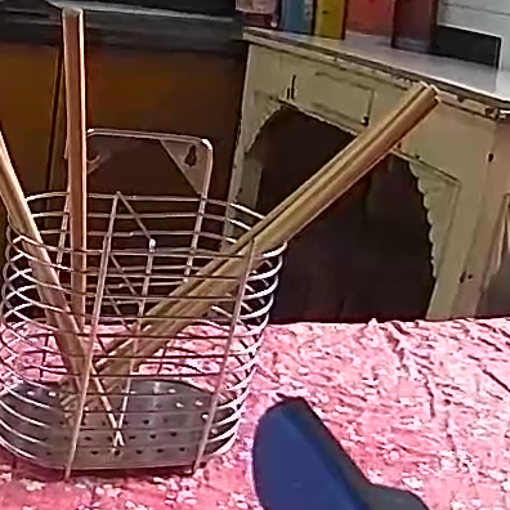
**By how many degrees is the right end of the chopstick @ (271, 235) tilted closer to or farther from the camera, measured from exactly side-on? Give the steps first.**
Ends: right (433, 88); left (98, 373)
Axis, left to right (right, down, forward): [0.77, -0.62, -0.14]
Result: 7 degrees closer to the camera

